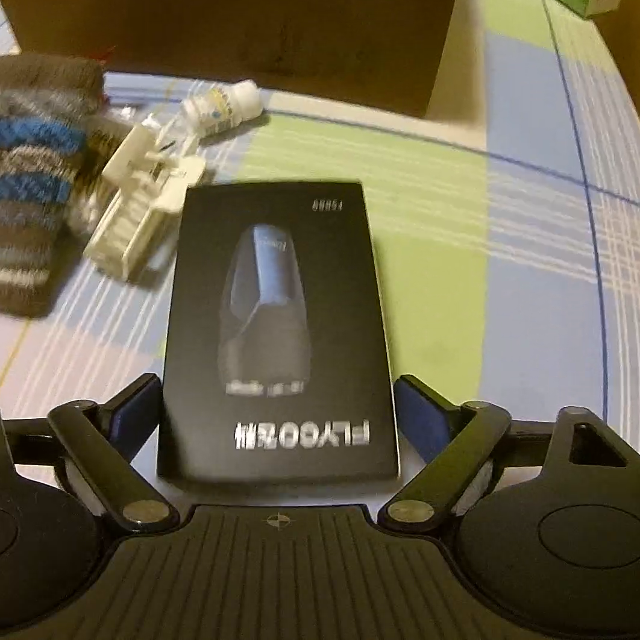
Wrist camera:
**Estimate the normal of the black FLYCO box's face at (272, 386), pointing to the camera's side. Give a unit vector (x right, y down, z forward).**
x=0.04, y=-0.45, z=-0.89

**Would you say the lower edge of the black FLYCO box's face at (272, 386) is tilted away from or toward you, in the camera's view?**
Toward.

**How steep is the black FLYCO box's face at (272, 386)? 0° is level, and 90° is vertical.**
4 degrees.

